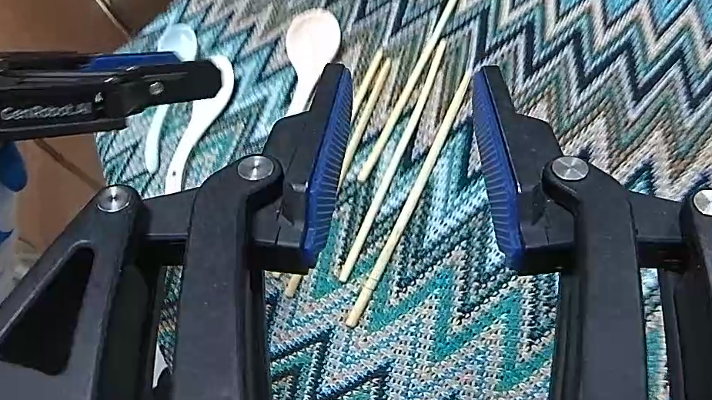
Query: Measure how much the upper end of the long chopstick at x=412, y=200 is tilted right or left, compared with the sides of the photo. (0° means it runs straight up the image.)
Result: 25° right.
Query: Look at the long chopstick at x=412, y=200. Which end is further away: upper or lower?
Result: Upper.
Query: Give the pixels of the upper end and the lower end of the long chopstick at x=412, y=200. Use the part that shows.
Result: x=471, y=68 and x=348, y=327
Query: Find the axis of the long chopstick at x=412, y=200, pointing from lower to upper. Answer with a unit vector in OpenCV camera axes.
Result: [0.45, -0.87, 0.19]
